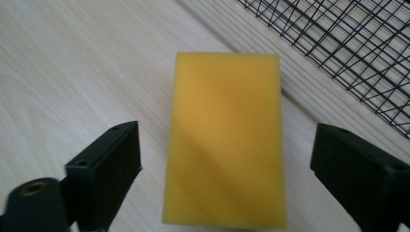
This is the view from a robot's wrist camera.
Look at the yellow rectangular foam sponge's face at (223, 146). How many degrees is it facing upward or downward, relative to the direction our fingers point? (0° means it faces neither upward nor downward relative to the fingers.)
30 deg up
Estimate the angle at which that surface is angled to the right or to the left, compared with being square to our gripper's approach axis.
3 deg left
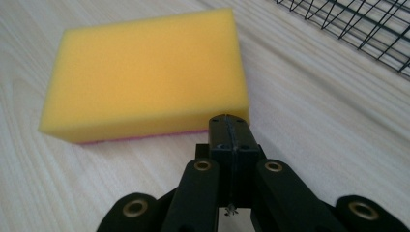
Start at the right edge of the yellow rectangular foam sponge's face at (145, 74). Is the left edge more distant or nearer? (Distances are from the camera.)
more distant
